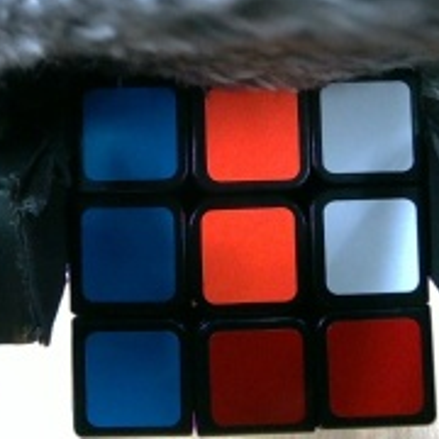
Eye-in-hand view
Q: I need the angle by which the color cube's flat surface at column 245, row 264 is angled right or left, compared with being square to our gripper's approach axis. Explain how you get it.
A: Normal (right, down, forward): x=0.01, y=0.07, z=-1.00
Fingers: x=-0.03, y=-0.43, z=0.90
Result: left by 1°
